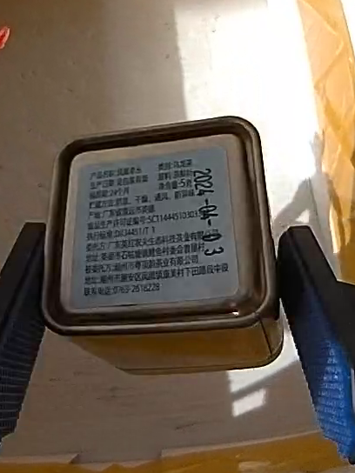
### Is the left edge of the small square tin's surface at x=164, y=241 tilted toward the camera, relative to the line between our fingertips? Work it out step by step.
Normal (right, down, forward): (-0.22, -0.38, -0.90)
Line between the fingertips: (1.00, 0.00, 0.03)
Result: No.

